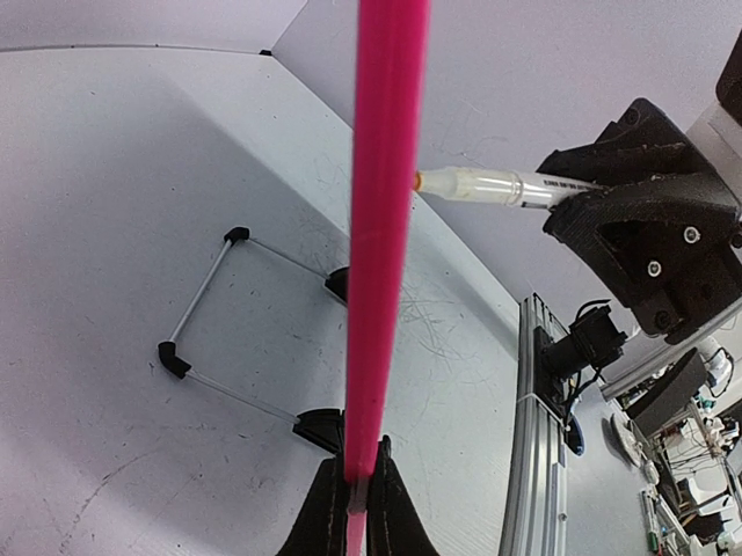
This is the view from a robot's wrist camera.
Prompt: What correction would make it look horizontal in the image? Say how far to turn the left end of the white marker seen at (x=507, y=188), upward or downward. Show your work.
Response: Ends: left (x=415, y=185); right (x=598, y=194)
Result: Turn it 3 degrees down

